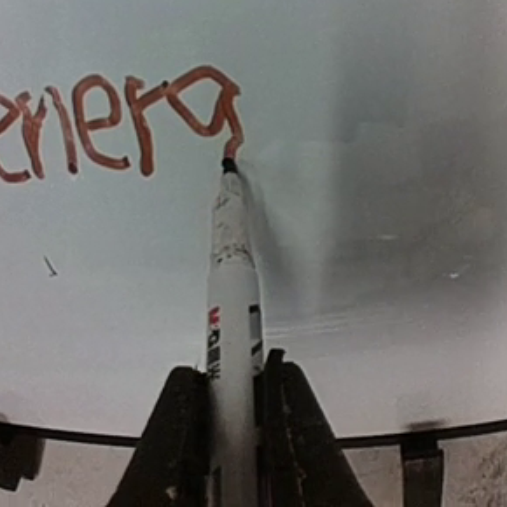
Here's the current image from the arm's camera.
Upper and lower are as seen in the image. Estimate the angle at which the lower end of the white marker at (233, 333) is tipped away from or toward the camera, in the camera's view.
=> Toward the camera by 51 degrees.
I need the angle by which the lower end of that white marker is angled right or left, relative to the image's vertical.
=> Right by 2 degrees.
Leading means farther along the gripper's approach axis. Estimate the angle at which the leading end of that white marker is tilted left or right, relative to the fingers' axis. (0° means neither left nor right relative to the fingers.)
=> Left by 1 degree.
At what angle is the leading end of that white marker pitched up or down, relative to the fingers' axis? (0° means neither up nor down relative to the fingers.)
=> Down by 5 degrees.
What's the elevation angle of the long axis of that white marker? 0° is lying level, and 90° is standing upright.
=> 30 degrees.
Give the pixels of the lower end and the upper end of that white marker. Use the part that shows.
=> (238, 506) and (229, 159)
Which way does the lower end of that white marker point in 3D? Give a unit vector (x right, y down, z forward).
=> x=0.05, y=0.60, z=-0.80
